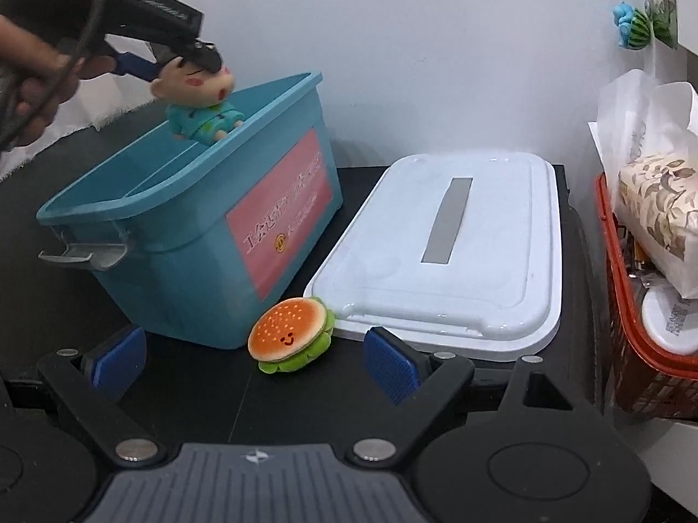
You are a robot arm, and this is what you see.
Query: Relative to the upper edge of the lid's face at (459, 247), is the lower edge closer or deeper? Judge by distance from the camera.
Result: Closer.
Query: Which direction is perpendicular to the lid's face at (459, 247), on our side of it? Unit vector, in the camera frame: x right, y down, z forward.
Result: x=-0.23, y=-0.78, z=-0.58
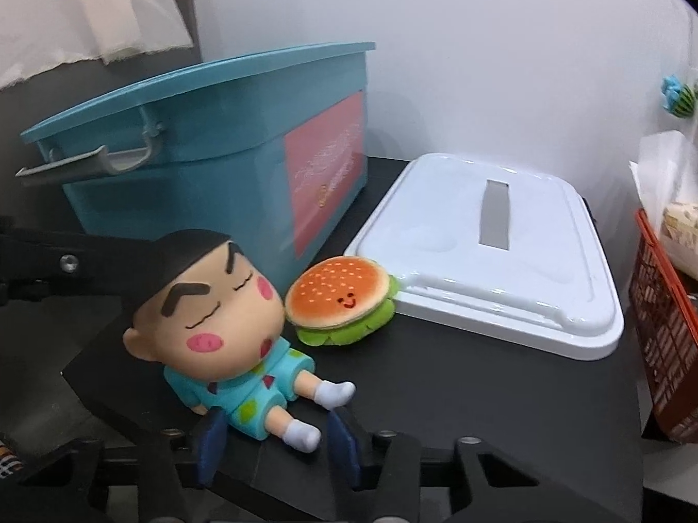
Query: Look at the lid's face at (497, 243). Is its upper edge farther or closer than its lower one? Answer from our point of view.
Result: Farther.
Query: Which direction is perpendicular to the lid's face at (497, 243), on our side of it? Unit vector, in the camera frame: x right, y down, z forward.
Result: x=-0.04, y=-0.83, z=-0.55
